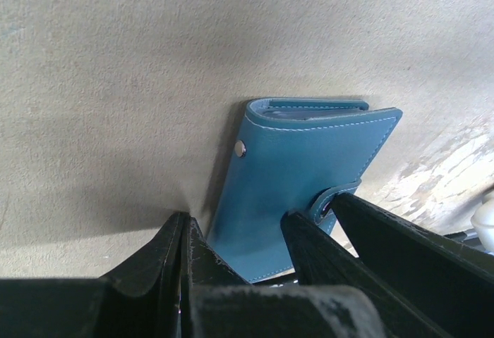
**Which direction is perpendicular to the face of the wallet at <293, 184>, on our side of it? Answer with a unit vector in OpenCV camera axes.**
(0.43, 0.59, -0.68)

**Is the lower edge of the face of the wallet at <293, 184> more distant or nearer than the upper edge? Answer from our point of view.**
more distant

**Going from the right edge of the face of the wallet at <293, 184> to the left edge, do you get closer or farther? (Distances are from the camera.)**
closer

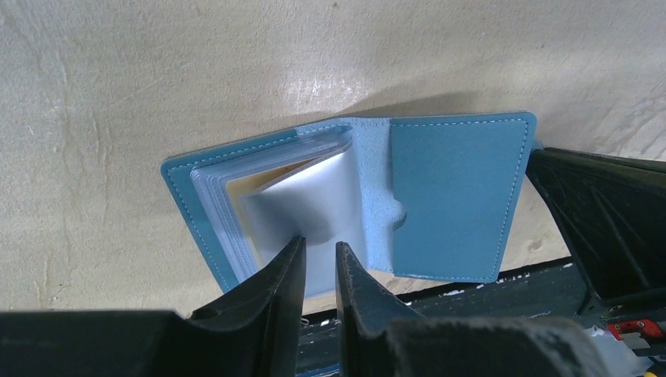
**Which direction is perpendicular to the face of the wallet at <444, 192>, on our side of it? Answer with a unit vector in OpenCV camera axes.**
(-0.14, 0.58, -0.80)

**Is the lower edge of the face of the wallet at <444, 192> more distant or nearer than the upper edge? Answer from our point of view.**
more distant

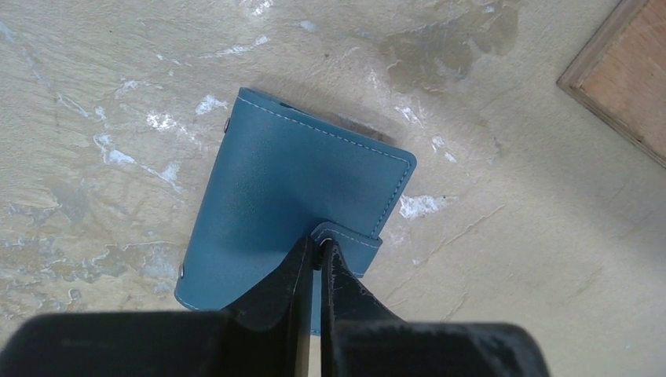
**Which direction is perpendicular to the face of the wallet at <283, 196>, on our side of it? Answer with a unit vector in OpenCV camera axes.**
(0.06, 0.37, -0.93)

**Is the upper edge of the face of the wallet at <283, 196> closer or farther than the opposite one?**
closer

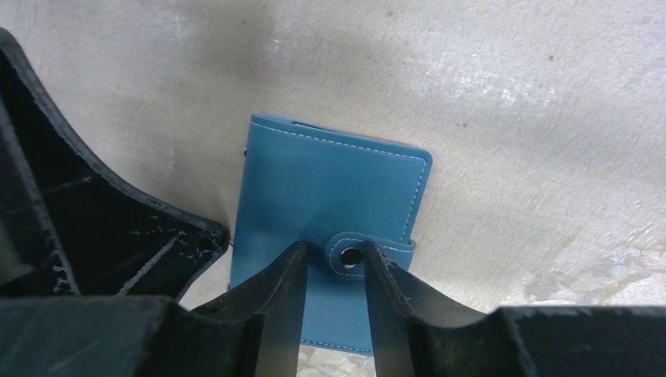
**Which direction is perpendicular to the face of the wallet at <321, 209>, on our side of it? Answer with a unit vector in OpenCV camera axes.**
(-0.01, 0.27, -0.96)

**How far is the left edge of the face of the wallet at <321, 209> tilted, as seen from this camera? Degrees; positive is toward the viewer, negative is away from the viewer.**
-2

